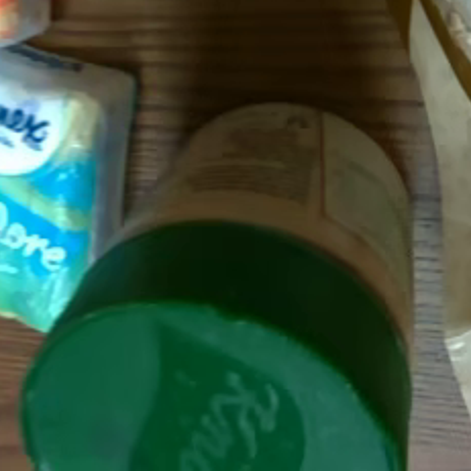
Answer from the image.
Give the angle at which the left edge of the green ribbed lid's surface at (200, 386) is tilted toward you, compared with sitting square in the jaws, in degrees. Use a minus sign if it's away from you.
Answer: -11
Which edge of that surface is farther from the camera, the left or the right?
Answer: Left
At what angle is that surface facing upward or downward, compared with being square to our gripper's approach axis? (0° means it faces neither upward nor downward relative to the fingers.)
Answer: 9 deg up
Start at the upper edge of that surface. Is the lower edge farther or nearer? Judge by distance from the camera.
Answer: Farther
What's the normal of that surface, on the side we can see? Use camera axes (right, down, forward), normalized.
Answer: x=-0.21, y=0.44, z=-0.87
